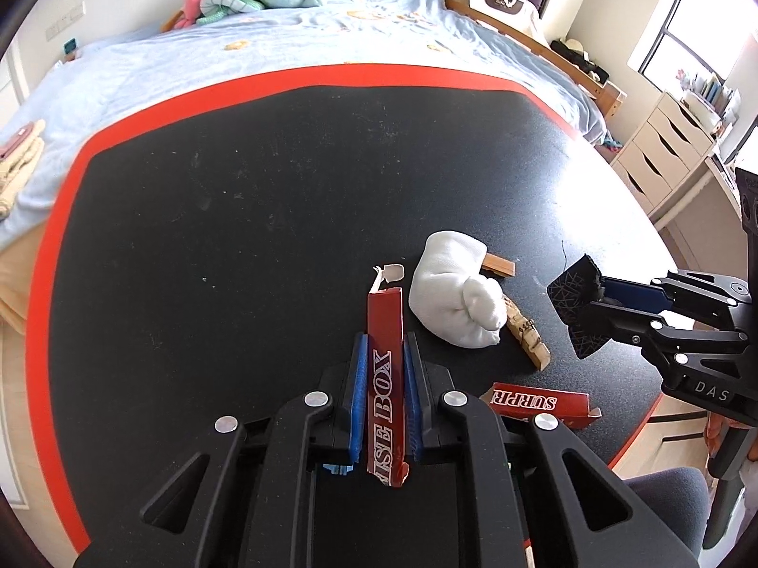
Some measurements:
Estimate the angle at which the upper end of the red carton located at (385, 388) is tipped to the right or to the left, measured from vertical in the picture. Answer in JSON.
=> {"direction": "left", "degrees": 1}
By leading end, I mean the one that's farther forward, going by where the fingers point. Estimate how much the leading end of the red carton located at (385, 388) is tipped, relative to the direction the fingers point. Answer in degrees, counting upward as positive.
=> 50
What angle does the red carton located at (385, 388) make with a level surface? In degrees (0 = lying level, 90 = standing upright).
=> 4°
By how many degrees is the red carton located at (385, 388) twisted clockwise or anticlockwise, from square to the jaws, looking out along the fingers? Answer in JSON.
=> {"direction": "anticlockwise", "degrees": 1}
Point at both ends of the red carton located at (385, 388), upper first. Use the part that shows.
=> (384, 287) and (387, 487)
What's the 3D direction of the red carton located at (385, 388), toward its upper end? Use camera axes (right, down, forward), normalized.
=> (-0.01, -0.93, 0.37)
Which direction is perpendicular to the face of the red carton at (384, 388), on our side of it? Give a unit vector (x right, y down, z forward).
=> (-0.32, -0.35, -0.88)
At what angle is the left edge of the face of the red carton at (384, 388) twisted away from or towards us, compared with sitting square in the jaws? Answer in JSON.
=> {"direction": "away", "degrees": 18}
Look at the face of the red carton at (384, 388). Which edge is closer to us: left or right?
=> right
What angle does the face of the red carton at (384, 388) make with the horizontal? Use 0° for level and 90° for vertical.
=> 27°
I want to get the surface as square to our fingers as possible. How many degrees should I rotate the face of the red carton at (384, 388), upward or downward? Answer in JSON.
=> {"turn": "down", "degrees": 39}
